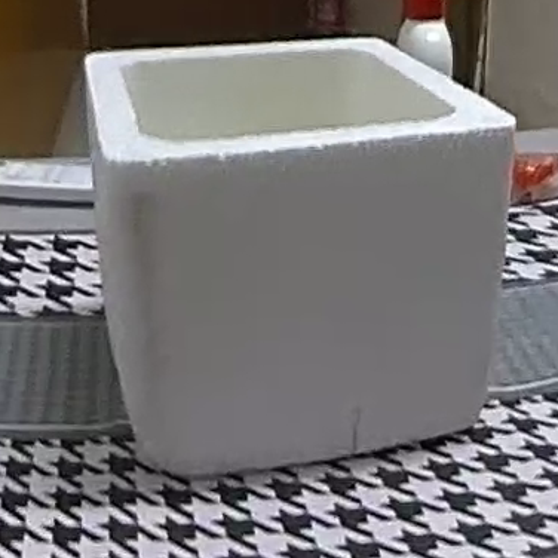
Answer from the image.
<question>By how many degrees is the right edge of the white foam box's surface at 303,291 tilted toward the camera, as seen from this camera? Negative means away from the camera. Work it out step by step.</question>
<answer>Normal (right, down, forward): [0.26, 0.44, -0.86]
Result: -18</answer>
